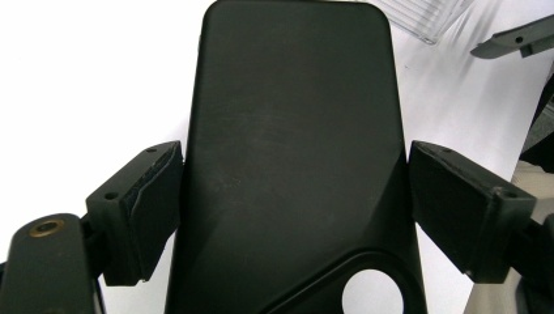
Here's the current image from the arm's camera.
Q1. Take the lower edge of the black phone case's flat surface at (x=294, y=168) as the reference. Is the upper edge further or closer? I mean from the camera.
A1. further

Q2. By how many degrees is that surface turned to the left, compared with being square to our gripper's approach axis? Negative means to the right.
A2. -1

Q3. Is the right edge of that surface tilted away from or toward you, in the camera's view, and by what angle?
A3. away by 4°

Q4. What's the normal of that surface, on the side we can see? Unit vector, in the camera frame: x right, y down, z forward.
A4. (0.01, -0.29, -0.96)

